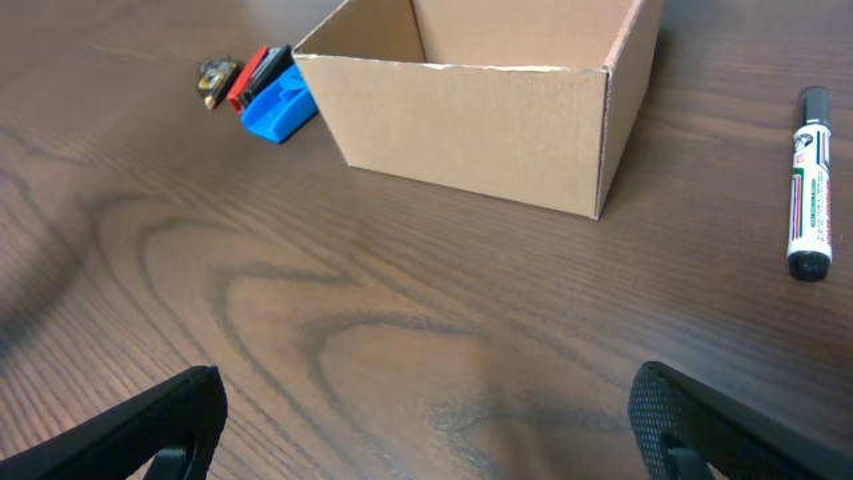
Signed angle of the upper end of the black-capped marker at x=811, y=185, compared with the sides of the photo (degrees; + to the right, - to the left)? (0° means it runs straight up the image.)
2
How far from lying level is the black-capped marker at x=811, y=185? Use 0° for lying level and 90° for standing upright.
2°.
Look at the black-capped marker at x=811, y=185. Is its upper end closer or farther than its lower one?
Farther.
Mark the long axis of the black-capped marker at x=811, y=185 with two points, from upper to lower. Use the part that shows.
x=815, y=86 and x=807, y=280
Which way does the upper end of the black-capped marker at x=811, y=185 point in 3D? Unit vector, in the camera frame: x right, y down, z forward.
x=0.46, y=-0.74, z=0.49
